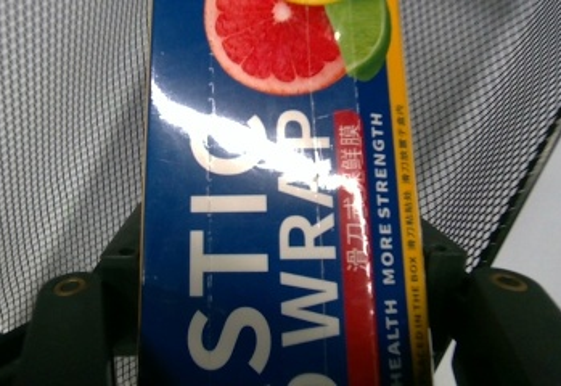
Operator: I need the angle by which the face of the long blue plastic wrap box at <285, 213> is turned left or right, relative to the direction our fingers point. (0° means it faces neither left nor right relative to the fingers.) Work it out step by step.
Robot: Normal (right, down, forward): (0.10, -0.17, -0.98)
Fingers: (-0.12, -0.31, 0.94)
Result: left by 2°
